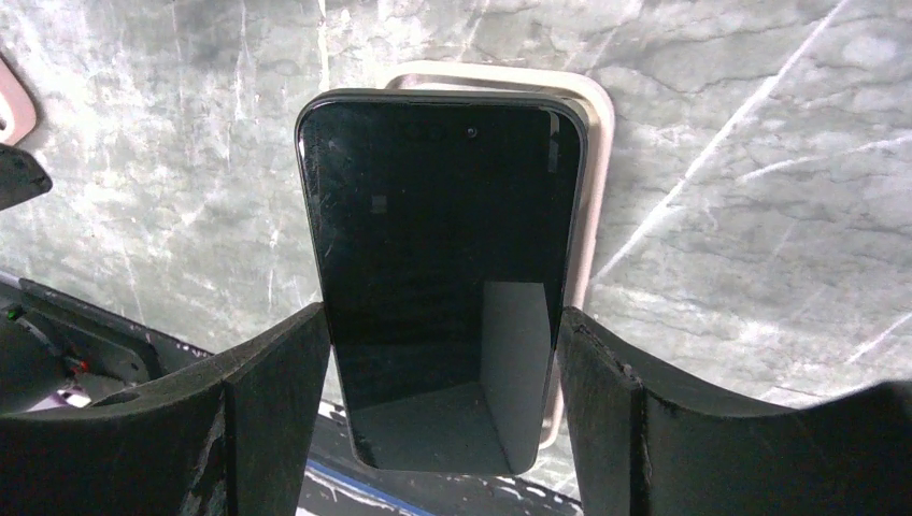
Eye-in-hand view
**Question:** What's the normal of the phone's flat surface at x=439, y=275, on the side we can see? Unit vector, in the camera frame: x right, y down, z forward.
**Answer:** [-0.08, 0.52, -0.85]

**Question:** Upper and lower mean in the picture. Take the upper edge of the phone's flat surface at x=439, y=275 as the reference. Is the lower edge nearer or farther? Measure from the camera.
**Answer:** Farther.

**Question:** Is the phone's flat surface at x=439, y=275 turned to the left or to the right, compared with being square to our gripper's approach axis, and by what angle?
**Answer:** 4° left.

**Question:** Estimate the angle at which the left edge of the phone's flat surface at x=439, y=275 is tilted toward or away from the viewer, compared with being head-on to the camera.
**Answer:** 8° away.

